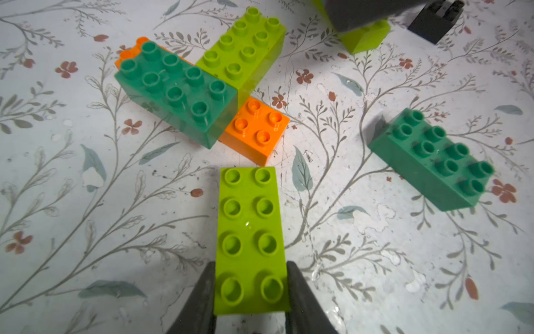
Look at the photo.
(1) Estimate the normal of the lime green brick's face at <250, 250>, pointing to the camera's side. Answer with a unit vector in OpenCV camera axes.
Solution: (0.05, -0.51, -0.86)
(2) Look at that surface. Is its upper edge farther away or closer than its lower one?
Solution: farther away
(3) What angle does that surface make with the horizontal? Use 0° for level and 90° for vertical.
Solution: 10°
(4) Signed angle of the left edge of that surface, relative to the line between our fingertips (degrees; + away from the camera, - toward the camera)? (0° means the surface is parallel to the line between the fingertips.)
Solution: 0
